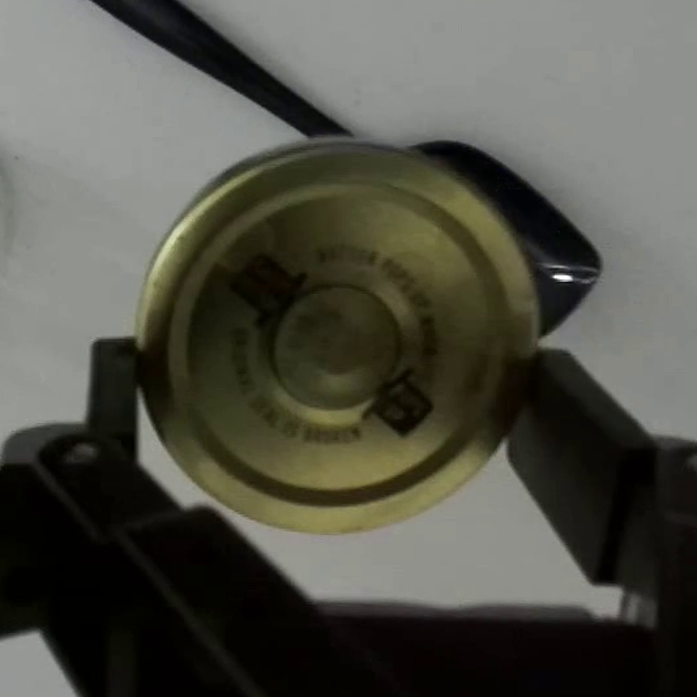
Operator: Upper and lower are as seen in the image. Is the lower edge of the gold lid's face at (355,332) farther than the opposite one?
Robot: yes
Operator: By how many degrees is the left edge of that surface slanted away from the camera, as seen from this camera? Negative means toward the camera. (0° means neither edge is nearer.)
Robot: -7
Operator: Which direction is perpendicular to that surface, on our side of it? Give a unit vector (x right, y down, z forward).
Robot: (0.12, 0.21, -0.97)
